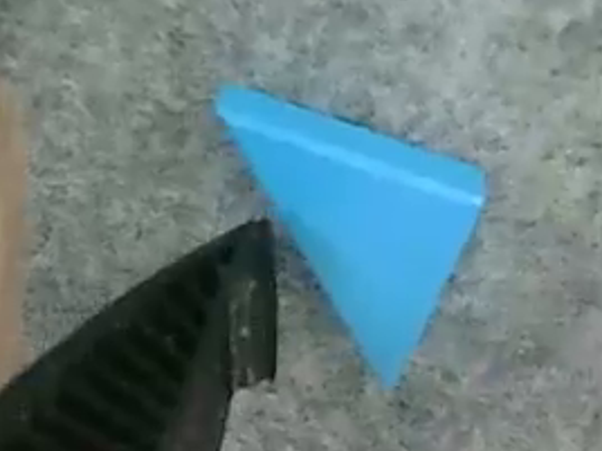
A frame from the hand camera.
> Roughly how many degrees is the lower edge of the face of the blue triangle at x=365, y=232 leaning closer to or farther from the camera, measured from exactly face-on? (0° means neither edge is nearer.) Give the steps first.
Normal (right, down, forward): x=-0.16, y=0.63, z=-0.76
Result: Farther from the camera by 39°.
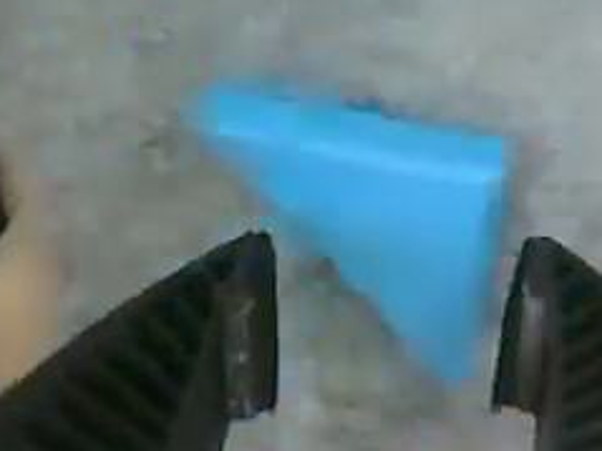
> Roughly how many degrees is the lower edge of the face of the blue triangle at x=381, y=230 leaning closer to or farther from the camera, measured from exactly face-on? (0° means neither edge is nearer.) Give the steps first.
Normal (right, down, forward): x=-0.27, y=0.66, z=-0.70
Result: Farther from the camera by 43°.
